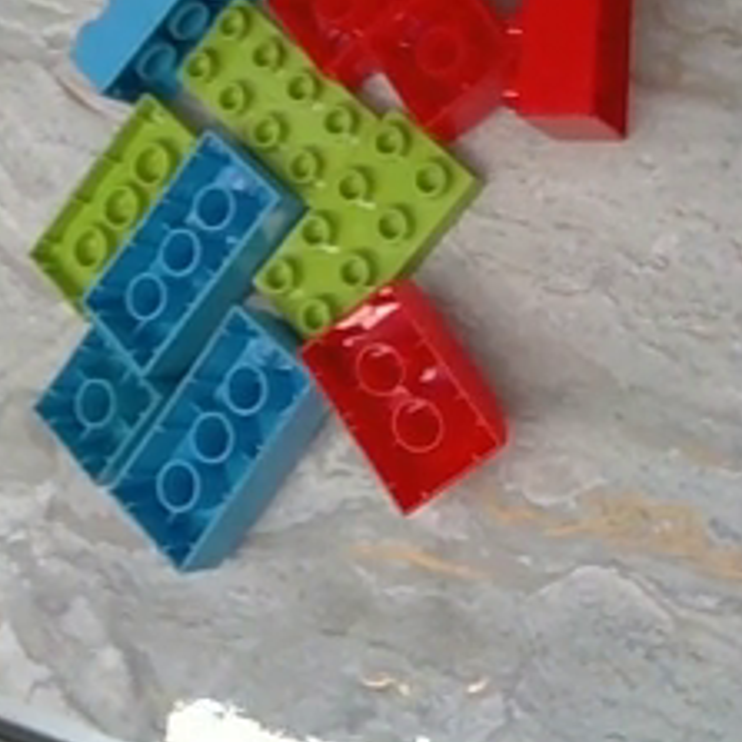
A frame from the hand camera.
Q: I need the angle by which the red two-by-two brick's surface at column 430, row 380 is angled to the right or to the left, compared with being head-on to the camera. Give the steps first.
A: Normal (right, down, forward): [-0.34, -0.11, -0.93]
Result: 18 degrees left
